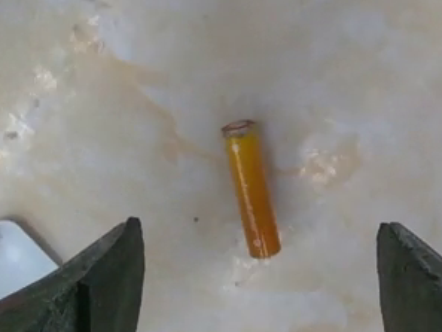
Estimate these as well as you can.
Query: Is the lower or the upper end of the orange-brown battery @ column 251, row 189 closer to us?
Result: upper
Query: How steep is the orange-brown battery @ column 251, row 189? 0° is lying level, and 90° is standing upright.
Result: 2 degrees
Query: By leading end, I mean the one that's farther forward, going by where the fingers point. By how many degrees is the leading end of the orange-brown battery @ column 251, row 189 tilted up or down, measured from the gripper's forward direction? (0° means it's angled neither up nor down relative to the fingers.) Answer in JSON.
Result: {"direction": "up", "degrees": 50}
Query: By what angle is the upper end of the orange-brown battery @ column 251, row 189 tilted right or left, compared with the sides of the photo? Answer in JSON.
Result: {"direction": "left", "degrees": 12}
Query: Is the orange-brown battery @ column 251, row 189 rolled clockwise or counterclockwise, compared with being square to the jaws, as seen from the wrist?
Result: counterclockwise
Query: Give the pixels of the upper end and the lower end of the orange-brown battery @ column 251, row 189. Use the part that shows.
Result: column 237, row 121 and column 265, row 258
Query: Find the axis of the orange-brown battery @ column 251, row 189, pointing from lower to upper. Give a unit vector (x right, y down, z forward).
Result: (-0.21, -0.96, -0.18)
